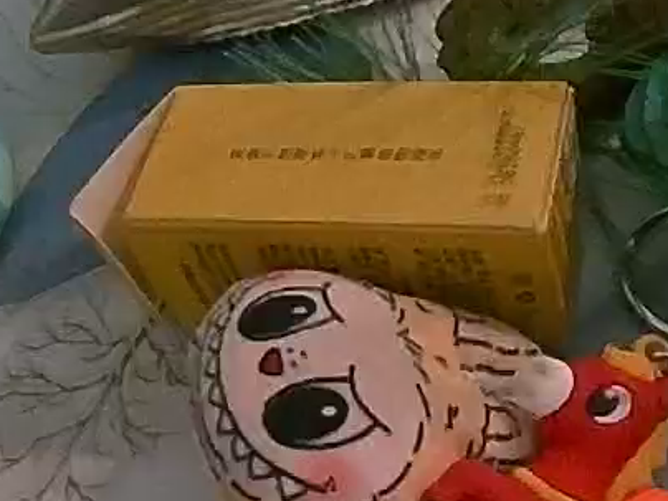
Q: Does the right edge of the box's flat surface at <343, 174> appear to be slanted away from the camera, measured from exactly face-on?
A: no
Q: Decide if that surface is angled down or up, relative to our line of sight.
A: up
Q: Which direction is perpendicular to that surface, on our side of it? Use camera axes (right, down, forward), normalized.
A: (-0.29, -0.57, -0.77)
